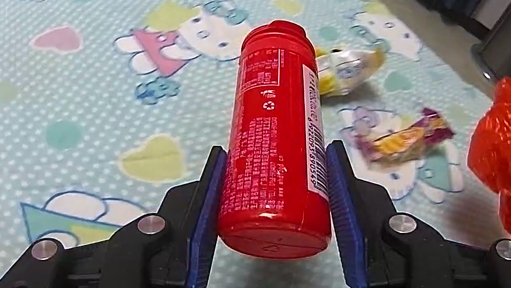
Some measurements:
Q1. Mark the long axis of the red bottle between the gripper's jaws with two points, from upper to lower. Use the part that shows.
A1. 281,20 and 270,260

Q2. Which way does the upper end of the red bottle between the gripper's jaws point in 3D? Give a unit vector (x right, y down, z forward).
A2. x=0.08, y=-0.79, z=0.61

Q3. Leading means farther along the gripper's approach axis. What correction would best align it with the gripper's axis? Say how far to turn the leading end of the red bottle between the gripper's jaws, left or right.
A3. Turn it 3 degrees left

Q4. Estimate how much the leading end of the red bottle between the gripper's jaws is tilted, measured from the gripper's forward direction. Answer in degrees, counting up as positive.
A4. 25

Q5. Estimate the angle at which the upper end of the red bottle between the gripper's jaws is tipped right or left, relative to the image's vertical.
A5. 3 degrees right

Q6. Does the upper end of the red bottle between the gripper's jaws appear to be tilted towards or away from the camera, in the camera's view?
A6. Away from the camera

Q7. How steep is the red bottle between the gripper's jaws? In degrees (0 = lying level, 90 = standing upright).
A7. 1 degree

